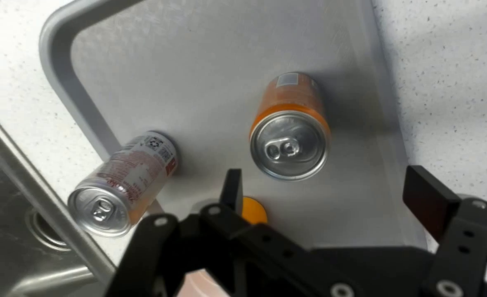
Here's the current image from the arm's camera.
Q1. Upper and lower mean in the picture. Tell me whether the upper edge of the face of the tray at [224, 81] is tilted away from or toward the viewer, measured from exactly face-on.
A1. toward

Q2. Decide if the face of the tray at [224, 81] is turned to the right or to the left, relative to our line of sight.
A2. left

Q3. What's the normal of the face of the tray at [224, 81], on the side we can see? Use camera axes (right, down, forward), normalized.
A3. [-0.17, 0.45, -0.88]

